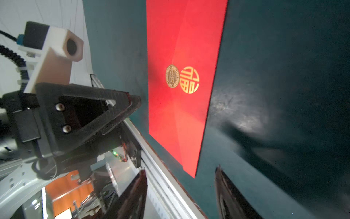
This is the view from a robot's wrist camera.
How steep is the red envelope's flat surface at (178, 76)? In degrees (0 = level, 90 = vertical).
0°
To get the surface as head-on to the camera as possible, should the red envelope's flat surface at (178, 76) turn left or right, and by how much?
turn it 46° right
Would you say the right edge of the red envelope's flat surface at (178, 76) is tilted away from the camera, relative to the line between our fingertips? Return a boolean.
false
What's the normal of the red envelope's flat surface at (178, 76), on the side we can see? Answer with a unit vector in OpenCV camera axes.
[-0.73, 0.25, -0.63]
